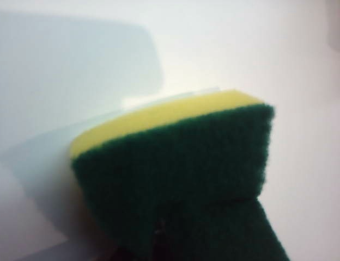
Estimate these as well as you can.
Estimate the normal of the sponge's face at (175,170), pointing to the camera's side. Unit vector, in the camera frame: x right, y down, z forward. x=0.23, y=0.19, z=-0.95
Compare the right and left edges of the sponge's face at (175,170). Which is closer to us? Left
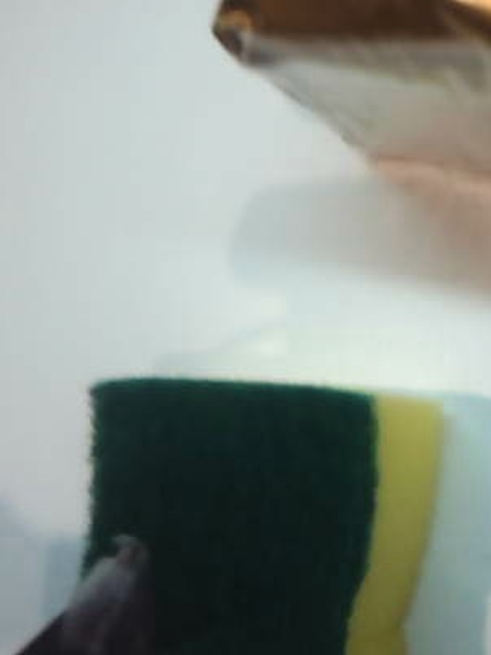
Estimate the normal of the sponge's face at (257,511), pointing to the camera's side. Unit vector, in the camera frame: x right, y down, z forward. x=-0.66, y=-0.07, z=-0.75
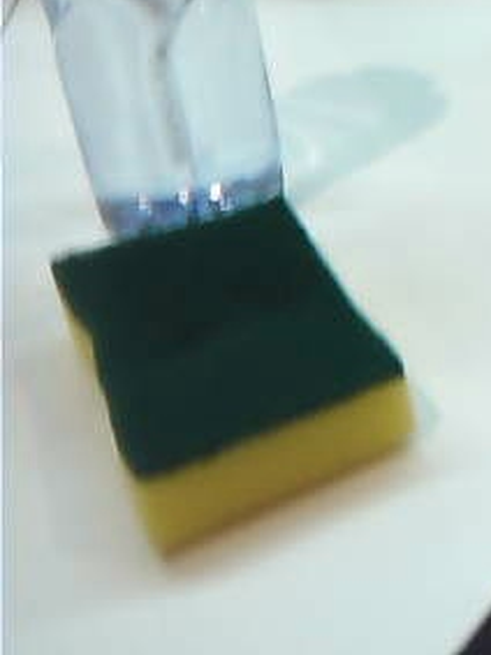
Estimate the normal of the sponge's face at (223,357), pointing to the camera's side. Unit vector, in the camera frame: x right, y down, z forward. x=-0.17, y=-0.75, z=-0.64
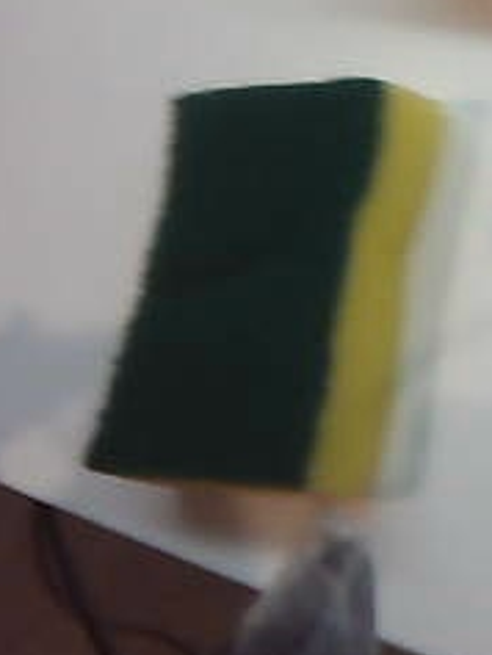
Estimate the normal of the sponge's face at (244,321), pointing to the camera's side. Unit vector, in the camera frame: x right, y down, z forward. x=-0.68, y=-0.20, z=-0.70
